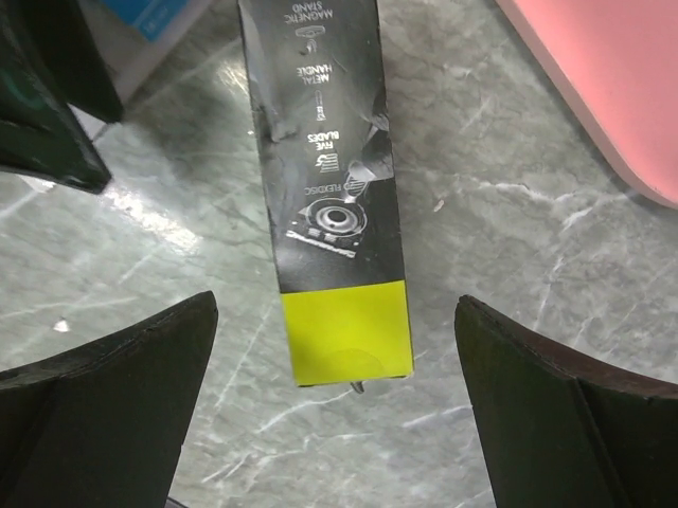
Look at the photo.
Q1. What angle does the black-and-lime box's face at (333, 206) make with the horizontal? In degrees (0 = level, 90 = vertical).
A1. 4°

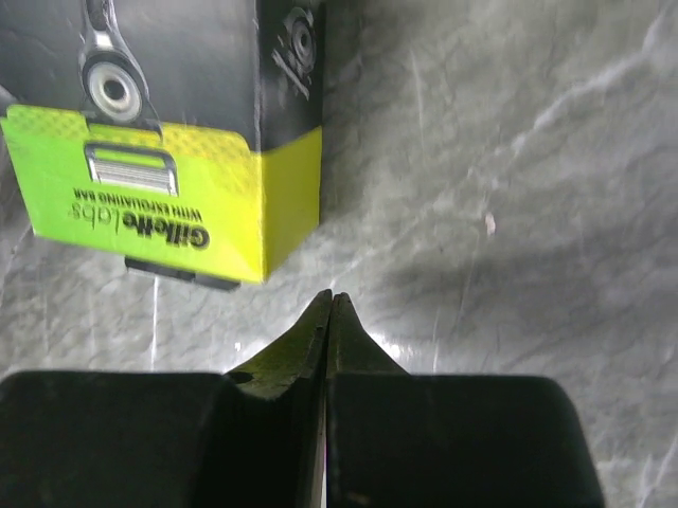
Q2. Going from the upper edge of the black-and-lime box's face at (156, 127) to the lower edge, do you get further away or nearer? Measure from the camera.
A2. further away

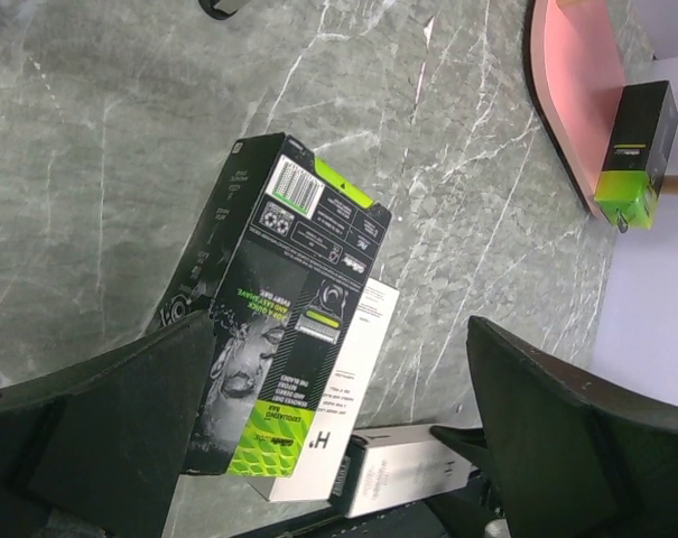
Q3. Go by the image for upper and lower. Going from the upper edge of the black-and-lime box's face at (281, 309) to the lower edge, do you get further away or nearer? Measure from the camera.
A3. further away

